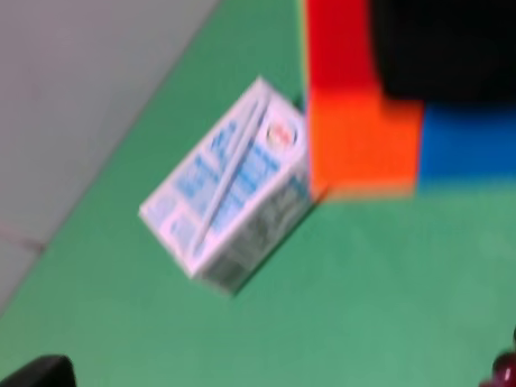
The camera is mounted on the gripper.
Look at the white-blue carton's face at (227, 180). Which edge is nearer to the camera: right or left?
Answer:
right
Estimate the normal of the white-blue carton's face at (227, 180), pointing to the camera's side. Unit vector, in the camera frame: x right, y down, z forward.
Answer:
x=-0.48, y=-0.40, z=-0.78
